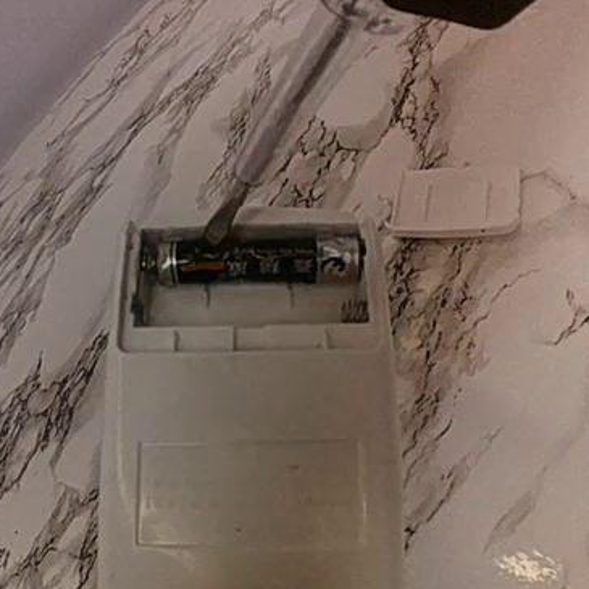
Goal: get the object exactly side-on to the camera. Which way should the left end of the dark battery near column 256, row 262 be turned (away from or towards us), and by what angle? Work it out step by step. Ends: left column 150, row 265; right column 362, row 261
Axis, right to left (right, down, forward): [-1.00, 0.02, -0.08]
Result: Turn it 1° away from us.
